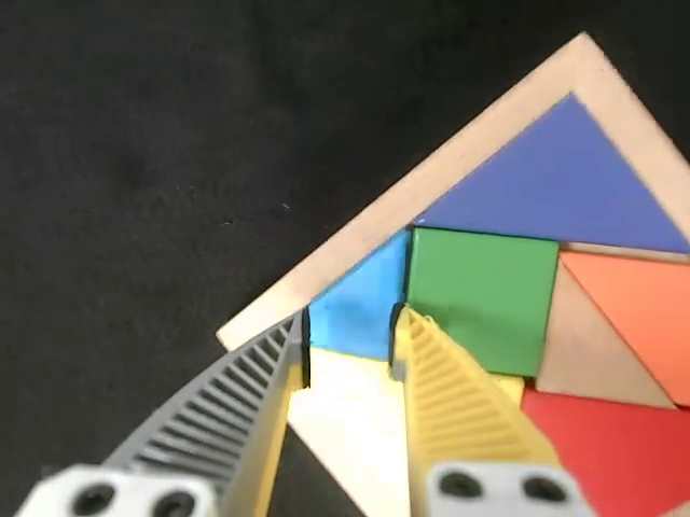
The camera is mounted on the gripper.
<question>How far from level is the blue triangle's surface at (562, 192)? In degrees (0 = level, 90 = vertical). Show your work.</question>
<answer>Normal (right, down, forward): [-0.13, 0.15, -0.98]
Up: [-0.10, 0.17, -0.98]
Result: 2°</answer>
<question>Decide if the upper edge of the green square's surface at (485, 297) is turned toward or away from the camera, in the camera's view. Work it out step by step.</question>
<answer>Normal (right, down, forward): [-0.13, 0.14, -0.98]
Result: Toward the camera</answer>
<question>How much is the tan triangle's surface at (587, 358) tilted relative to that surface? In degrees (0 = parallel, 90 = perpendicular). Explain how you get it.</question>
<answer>Normal (right, down, forward): [-0.13, 0.12, -0.98]
Other normal: [-0.13, 0.14, -0.98]
Result: 1°</answer>
